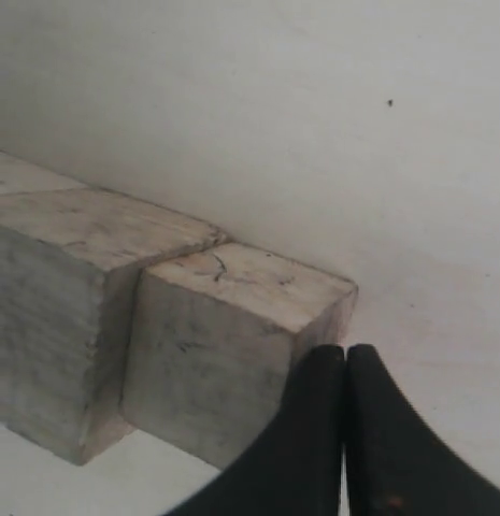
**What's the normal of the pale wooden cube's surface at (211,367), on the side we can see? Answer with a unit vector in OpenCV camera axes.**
[-0.50, 0.18, -0.85]

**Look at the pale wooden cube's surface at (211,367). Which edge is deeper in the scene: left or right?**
The left edge.

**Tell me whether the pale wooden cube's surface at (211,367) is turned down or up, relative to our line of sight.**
Down.

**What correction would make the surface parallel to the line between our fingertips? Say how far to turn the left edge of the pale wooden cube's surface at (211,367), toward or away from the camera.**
Turn it 21° toward the camera.

